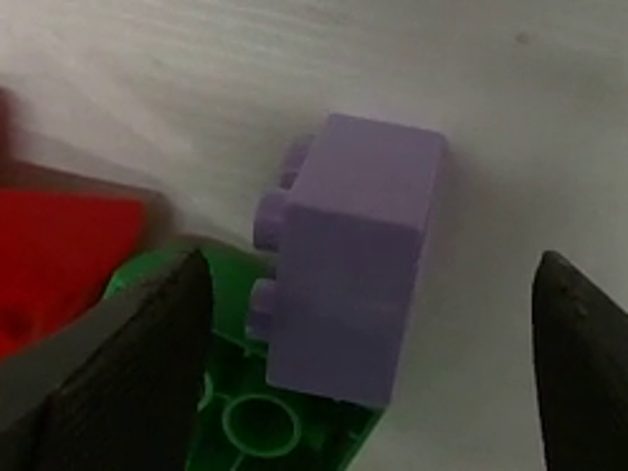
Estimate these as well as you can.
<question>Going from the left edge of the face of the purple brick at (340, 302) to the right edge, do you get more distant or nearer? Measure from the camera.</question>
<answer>nearer</answer>
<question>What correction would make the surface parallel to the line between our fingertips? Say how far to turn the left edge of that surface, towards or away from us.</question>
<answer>turn it 7° towards us</answer>
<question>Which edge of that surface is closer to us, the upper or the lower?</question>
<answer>upper</answer>
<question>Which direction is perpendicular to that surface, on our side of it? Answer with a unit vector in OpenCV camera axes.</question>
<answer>x=-0.21, y=0.44, z=-0.88</answer>
